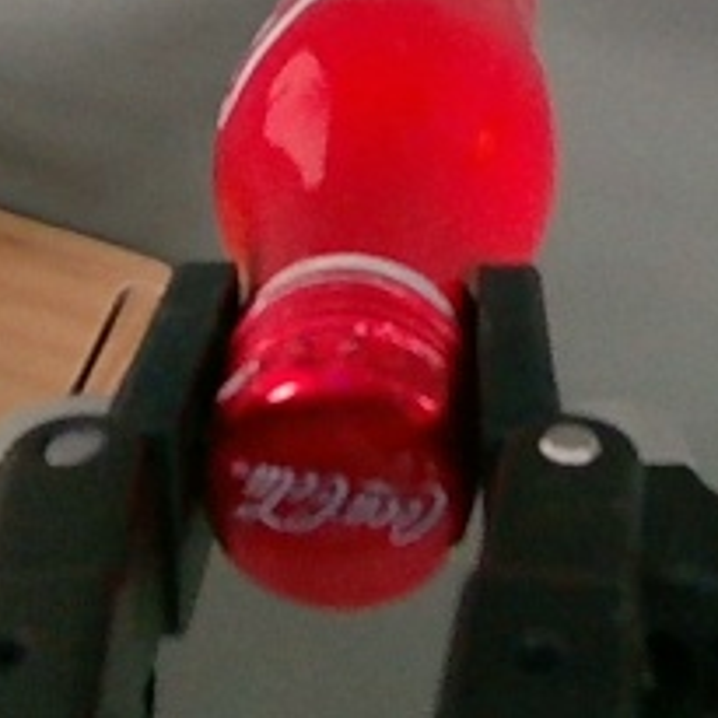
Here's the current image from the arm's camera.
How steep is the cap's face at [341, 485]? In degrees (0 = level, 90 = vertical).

4°

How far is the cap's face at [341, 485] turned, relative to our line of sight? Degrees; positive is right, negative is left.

-4

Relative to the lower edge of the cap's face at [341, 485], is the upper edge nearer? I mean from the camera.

yes

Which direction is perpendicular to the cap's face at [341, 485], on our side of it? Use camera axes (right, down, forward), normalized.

x=-0.04, y=0.50, z=-0.86

